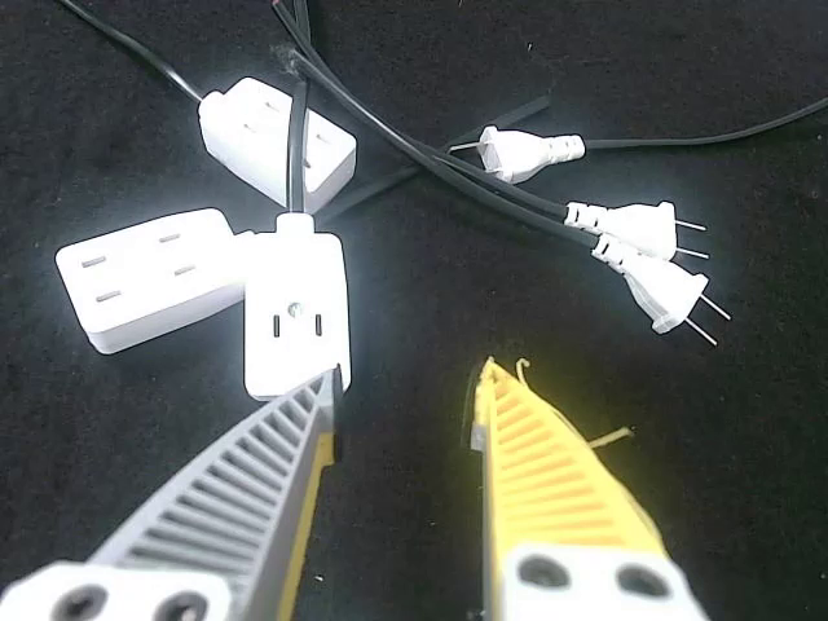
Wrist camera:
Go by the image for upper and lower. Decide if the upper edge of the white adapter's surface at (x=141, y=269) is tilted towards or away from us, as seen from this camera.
away
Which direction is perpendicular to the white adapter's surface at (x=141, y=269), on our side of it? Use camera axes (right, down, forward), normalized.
(0.22, -0.42, -0.88)
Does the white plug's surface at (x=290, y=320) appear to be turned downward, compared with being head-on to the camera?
no
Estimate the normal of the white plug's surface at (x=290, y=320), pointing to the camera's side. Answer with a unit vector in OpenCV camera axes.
(0.14, -0.32, -0.94)
